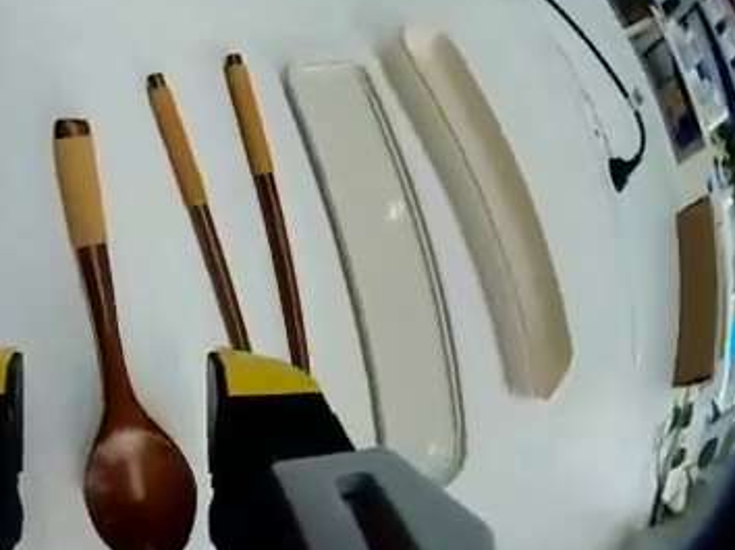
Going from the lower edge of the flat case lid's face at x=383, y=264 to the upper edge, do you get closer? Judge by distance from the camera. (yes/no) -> no
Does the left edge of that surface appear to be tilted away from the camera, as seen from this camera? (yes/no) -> no
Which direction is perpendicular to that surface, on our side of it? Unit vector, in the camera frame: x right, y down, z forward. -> [0.59, -0.14, -0.79]
